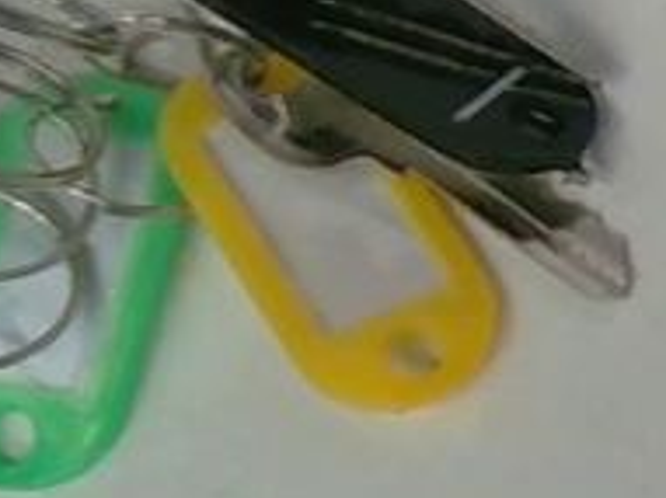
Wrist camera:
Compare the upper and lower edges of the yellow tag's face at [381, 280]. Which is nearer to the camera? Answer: Lower
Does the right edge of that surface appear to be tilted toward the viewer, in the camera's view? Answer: Yes
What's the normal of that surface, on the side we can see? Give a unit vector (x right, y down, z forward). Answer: [-0.35, -0.28, -0.89]
